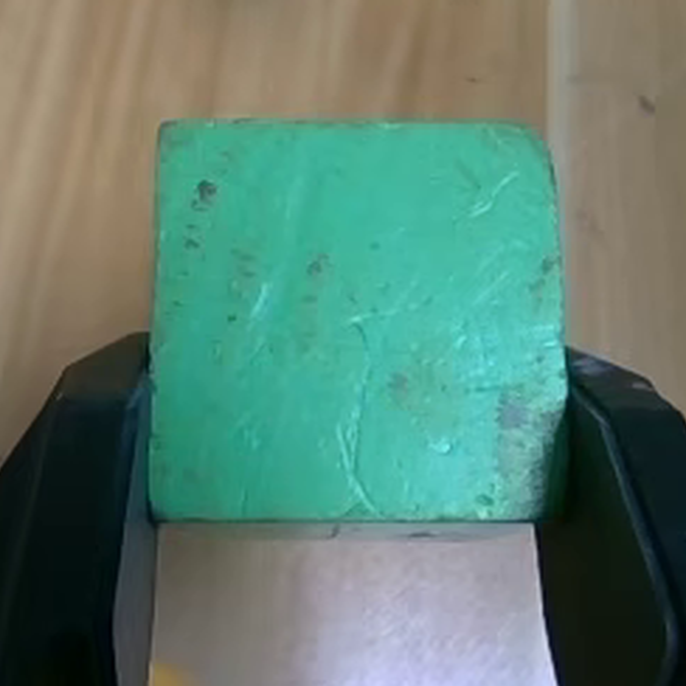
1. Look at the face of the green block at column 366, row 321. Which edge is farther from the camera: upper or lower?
Upper.
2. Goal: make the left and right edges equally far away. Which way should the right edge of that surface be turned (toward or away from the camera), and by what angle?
Turn it toward the camera by 4°.
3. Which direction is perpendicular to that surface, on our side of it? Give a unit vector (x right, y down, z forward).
(0.05, -0.23, -0.97)
